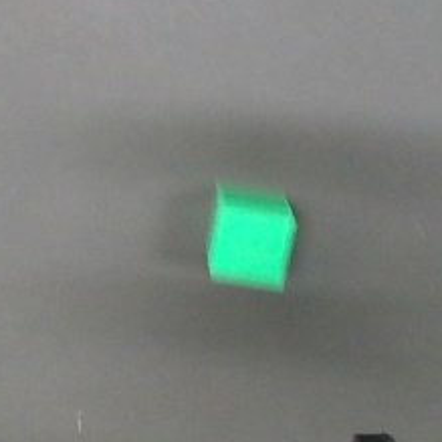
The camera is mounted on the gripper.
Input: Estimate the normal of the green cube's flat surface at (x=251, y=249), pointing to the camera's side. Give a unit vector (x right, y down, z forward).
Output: x=-0.03, y=0.21, z=-0.98
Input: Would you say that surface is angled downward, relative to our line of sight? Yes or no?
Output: Yes.
